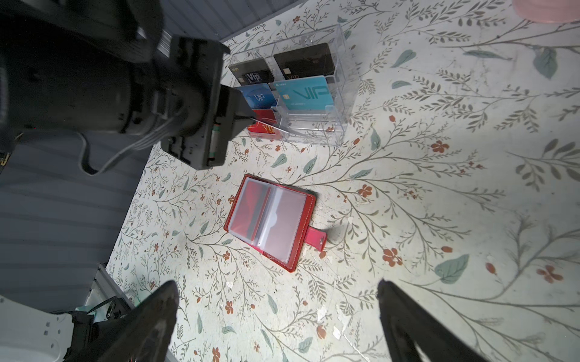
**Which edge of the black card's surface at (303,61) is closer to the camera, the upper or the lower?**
Upper.

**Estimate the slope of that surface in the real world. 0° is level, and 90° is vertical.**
79 degrees.

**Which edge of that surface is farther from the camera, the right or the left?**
Left.

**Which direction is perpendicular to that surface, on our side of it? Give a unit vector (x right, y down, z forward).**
x=-0.42, y=0.86, z=-0.28

